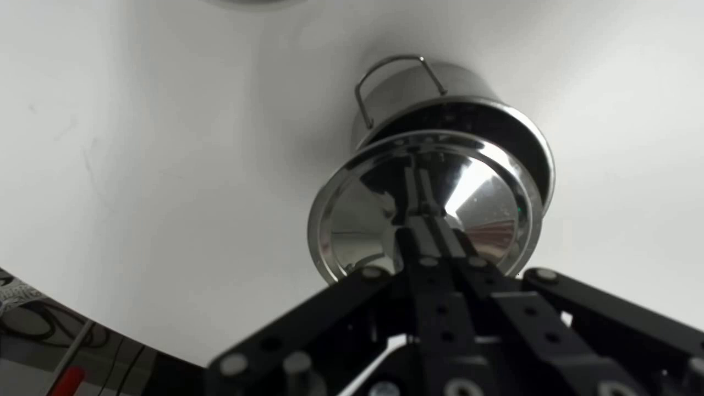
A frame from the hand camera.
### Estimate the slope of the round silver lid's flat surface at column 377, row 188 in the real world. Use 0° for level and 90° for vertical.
9°

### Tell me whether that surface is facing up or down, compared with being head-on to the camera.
down

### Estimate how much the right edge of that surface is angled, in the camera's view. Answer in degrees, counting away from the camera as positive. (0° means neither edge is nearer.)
-1

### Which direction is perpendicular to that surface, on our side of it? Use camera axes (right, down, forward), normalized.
(-0.08, 0.39, -0.92)

